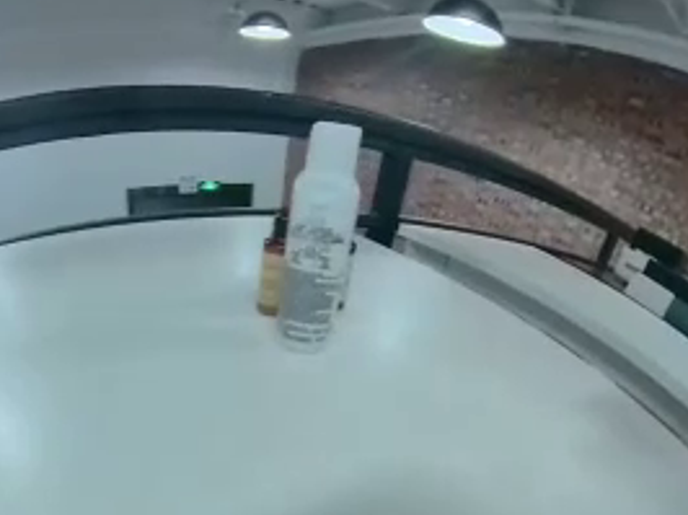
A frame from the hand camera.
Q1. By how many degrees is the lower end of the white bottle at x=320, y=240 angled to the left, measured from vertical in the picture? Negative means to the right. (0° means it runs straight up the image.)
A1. 10

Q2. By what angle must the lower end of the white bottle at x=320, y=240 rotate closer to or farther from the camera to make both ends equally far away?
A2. Turn it 7° closer to the camera

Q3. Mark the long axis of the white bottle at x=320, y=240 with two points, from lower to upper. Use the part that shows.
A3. x=300, y=349 and x=340, y=123

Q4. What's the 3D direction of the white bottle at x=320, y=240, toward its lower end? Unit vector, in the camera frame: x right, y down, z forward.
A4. x=-0.20, y=0.97, z=0.15

